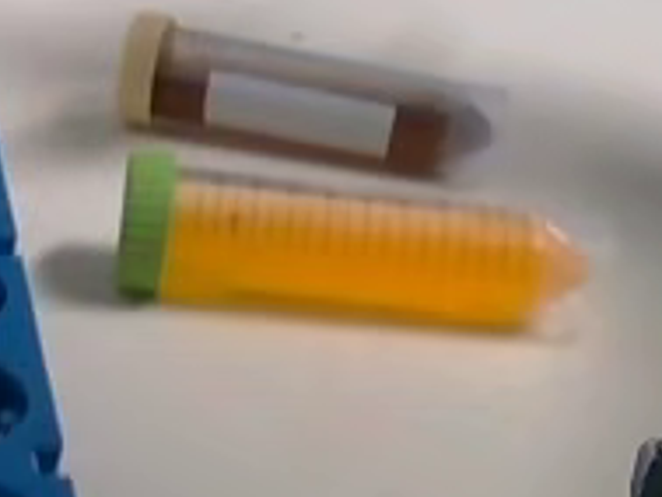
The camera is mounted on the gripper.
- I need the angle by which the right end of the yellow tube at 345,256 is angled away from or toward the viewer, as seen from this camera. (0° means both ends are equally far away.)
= 7 deg away
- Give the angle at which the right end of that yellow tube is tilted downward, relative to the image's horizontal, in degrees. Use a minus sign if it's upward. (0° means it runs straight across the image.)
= 6
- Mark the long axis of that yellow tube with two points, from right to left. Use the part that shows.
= 584,282 and 120,231
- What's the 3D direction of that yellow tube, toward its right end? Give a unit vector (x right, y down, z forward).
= (0.99, 0.12, 0.11)
